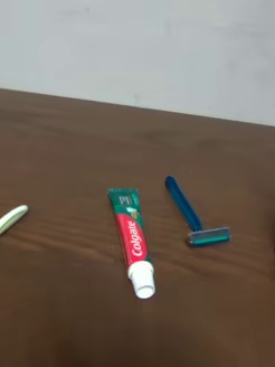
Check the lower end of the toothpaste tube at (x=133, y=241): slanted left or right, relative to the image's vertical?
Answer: Right.
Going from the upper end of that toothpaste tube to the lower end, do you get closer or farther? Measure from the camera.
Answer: Closer.
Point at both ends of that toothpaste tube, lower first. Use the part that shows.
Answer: (x=146, y=298) and (x=121, y=186)
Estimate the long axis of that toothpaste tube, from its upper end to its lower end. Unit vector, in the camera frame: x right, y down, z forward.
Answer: x=0.16, y=0.58, z=-0.80
